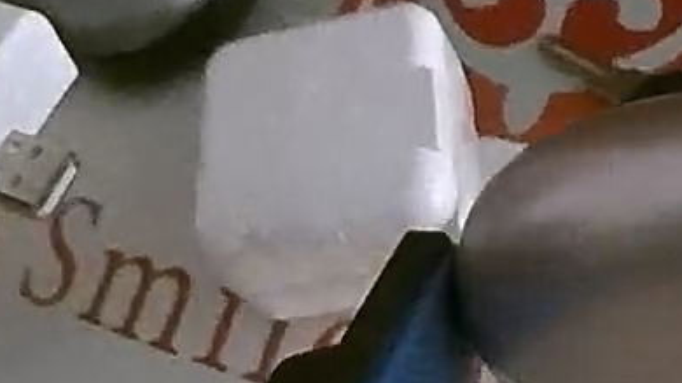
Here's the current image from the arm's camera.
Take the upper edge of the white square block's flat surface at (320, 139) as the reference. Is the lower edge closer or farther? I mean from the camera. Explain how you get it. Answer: Normal (right, down, forward): (-0.35, -0.47, -0.81)
Result: closer
